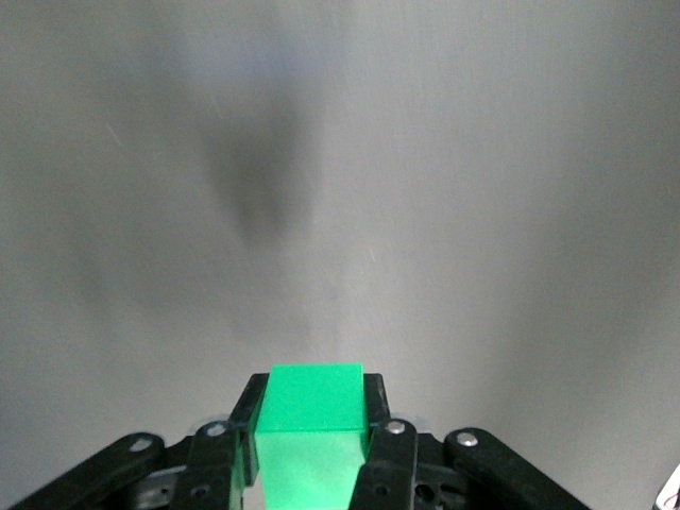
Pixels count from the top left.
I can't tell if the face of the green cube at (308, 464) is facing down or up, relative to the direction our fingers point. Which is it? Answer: down
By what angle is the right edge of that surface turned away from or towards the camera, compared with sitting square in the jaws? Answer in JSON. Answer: {"direction": "away", "degrees": 1}
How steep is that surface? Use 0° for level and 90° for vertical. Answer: 10°
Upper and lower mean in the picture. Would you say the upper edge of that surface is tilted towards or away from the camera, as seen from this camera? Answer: towards
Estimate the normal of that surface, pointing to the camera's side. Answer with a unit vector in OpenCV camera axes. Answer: x=0.02, y=0.31, z=-0.95
